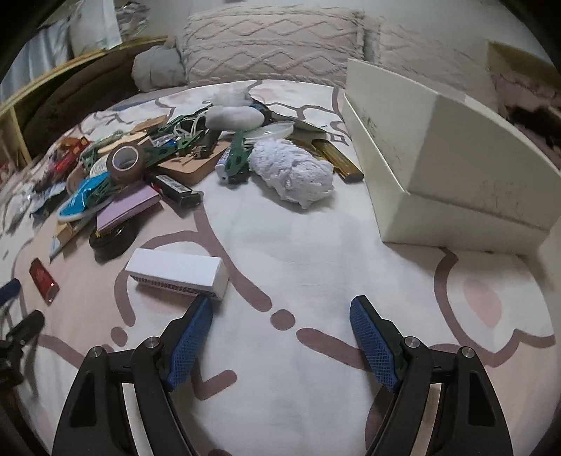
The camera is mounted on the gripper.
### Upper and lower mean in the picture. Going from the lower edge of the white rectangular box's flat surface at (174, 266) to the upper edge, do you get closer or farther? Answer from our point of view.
Farther.

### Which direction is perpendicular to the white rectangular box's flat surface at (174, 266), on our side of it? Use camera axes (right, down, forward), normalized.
x=-0.02, y=-0.68, z=-0.73

